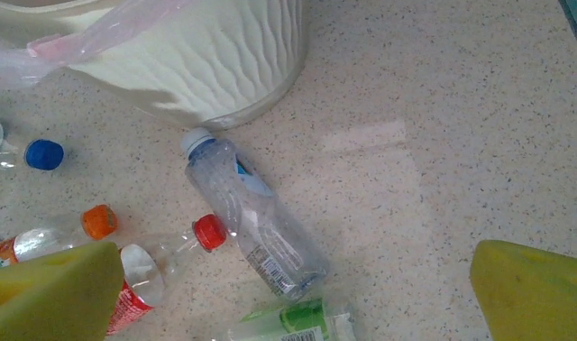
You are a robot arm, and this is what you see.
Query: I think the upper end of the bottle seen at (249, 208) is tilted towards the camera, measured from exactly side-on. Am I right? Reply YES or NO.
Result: NO
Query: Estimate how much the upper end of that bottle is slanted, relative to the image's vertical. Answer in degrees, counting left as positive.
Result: 37
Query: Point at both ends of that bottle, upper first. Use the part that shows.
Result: (191, 131) and (310, 290)
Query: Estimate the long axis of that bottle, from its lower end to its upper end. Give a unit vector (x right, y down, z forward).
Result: x=-0.62, y=-0.74, z=0.24
